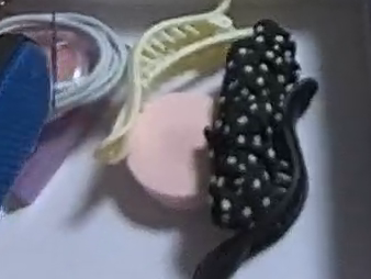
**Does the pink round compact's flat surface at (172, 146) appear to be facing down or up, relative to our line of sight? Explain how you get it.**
Normal (right, down, forward): (-0.19, -0.42, -0.89)
Result: up

